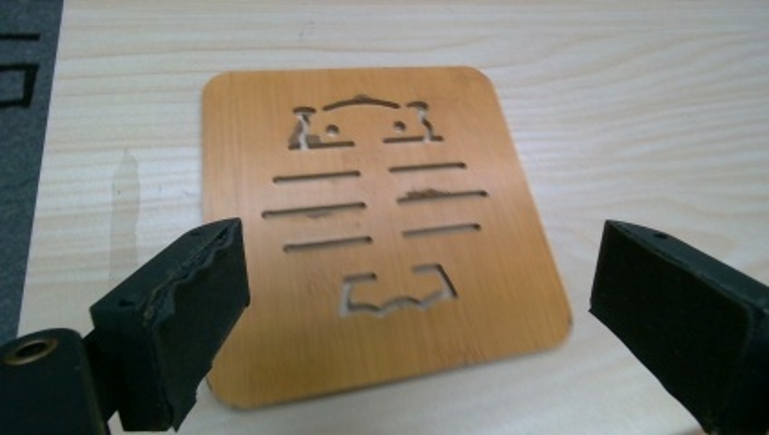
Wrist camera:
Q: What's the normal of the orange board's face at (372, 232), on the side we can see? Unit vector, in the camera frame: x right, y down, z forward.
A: [0.16, -0.40, -0.90]
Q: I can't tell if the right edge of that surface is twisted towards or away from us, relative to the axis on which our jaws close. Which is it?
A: Away.
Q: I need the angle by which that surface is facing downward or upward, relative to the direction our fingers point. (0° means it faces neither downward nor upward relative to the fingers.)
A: 41° up.
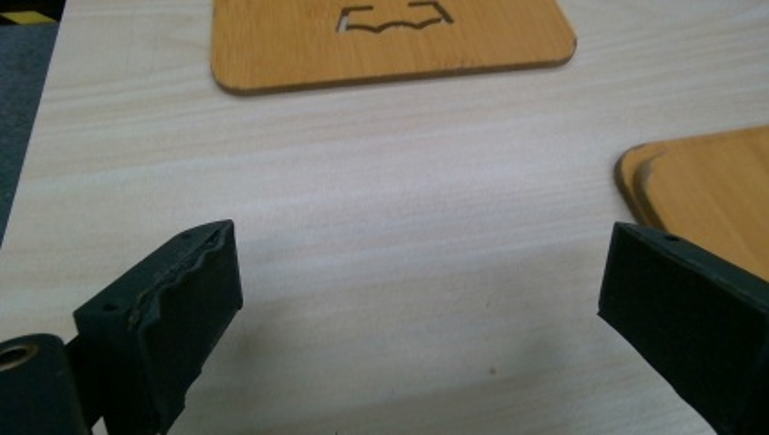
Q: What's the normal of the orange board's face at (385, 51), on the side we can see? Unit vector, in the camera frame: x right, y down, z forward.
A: [0.04, -0.46, -0.89]
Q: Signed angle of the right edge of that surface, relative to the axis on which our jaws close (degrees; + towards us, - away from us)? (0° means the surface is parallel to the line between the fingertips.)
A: -2
